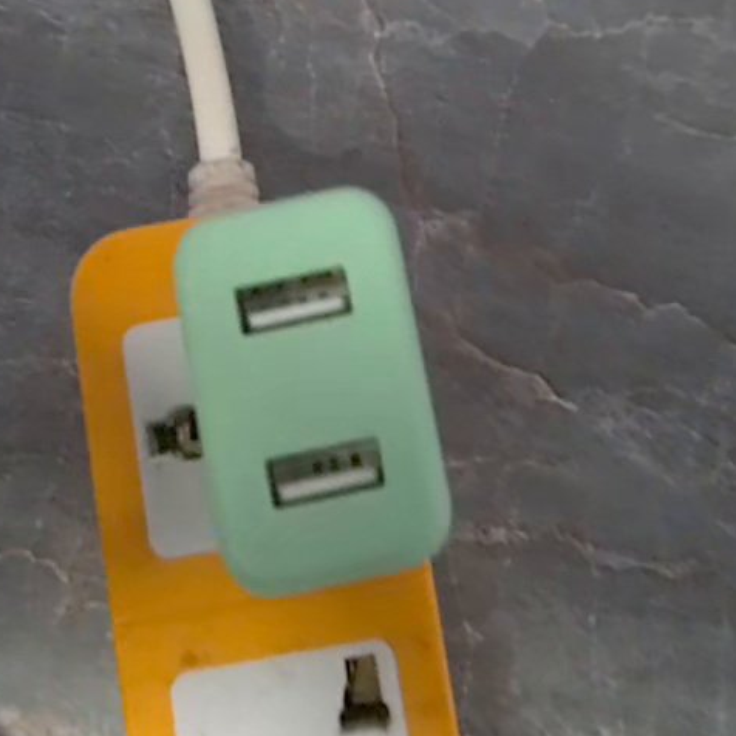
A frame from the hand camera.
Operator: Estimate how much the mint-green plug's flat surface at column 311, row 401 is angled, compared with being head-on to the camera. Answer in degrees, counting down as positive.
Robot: -4
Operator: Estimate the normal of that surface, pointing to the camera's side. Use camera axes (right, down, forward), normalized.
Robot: x=0.02, y=-0.09, z=-1.00
